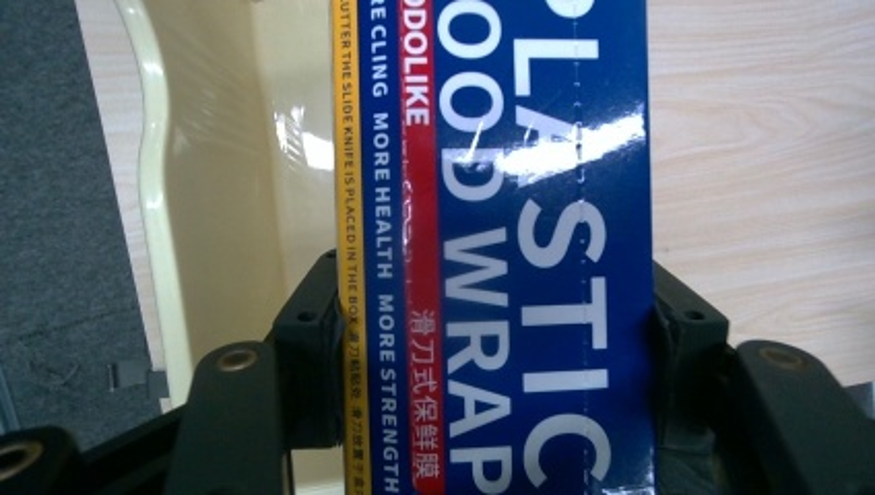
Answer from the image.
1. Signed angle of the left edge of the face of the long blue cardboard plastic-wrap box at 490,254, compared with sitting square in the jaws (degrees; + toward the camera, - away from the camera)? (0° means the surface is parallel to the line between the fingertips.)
3
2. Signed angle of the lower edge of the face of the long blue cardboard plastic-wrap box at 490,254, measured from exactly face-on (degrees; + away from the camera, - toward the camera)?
2
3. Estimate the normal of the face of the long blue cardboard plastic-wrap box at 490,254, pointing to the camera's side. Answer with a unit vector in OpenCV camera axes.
[0.05, 0.01, -1.00]
